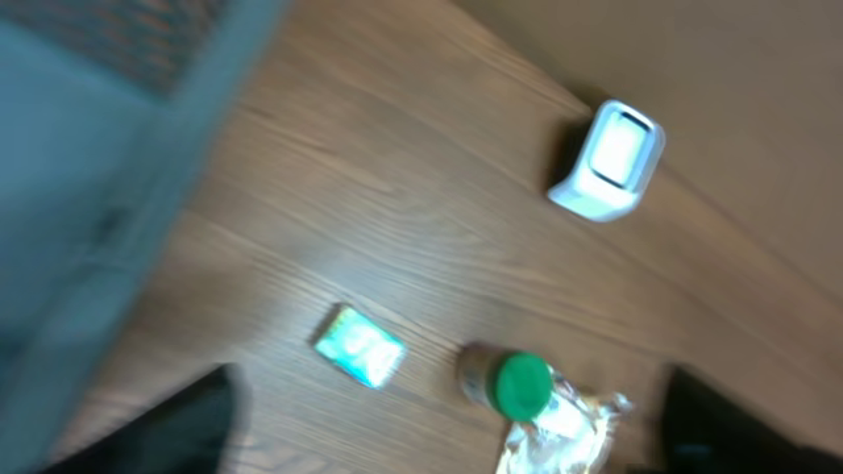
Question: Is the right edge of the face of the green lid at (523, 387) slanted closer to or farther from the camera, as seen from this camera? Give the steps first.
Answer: Normal (right, down, forward): (0.41, -0.10, -0.91)
Result: Farther from the camera

